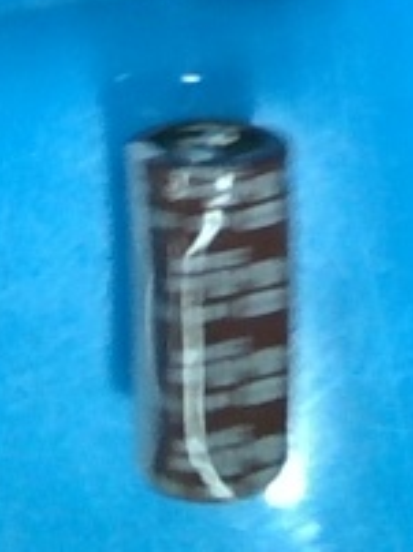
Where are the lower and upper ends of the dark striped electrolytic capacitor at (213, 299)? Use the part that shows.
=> (221, 501) and (205, 118)
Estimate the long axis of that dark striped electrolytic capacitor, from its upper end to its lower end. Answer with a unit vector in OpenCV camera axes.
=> [0.04, 0.91, 0.42]
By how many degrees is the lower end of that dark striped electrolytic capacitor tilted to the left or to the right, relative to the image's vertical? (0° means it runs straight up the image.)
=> 2° right.
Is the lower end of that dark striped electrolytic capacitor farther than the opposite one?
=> Yes.
